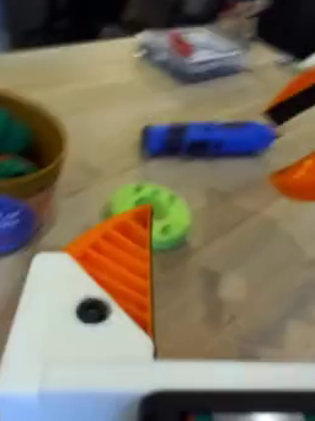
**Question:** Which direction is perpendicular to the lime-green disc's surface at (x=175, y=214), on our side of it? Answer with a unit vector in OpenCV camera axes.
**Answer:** x=0.27, y=-0.73, z=-0.63

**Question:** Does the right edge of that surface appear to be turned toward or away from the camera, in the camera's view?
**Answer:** away

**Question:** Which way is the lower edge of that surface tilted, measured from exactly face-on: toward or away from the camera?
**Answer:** toward

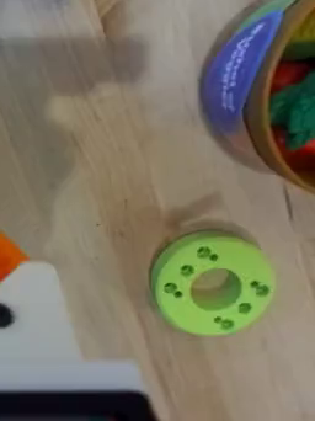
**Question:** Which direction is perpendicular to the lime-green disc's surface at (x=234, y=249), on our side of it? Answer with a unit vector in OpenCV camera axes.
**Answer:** x=0.33, y=0.29, z=-0.90

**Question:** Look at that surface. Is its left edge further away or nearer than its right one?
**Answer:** nearer

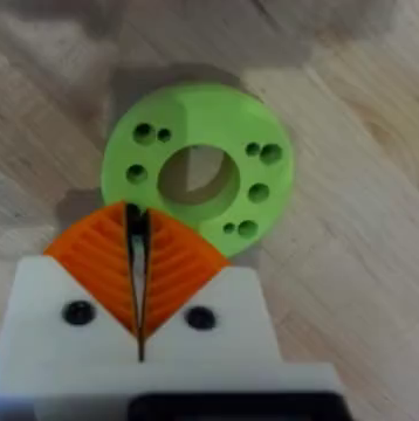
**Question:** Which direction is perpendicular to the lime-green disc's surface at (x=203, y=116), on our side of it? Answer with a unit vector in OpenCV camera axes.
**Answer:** x=0.20, y=0.38, z=-0.90

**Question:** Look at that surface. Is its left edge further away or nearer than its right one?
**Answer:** nearer

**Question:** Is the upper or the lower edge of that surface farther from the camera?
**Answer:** lower

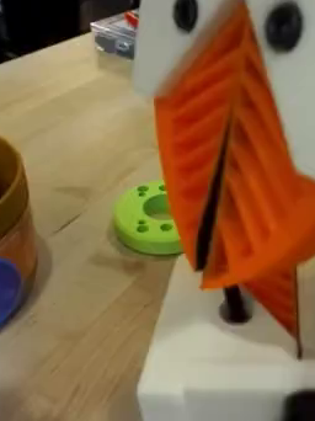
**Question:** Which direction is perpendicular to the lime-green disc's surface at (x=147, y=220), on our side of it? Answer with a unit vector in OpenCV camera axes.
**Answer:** x=-0.05, y=-0.77, z=-0.63

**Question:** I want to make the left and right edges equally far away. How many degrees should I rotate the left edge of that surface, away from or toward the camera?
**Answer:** turn it toward the camera by 6°

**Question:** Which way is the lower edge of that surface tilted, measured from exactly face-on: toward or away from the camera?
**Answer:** toward

